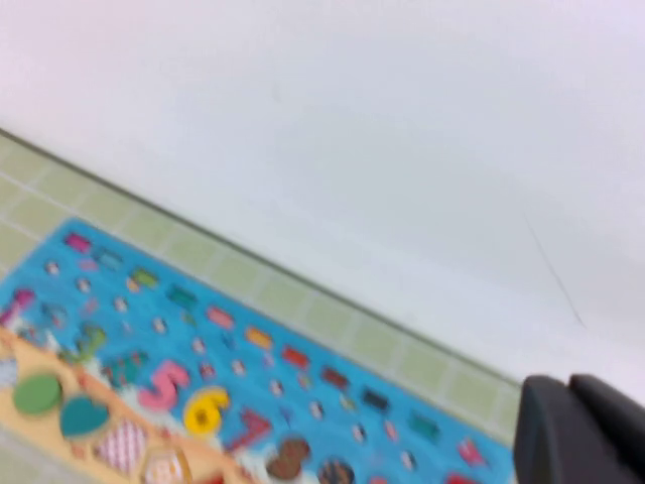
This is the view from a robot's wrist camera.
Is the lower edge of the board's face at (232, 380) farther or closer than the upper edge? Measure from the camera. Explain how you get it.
Normal (right, down, forward): (0.20, -0.55, -0.81)
Result: Closer.
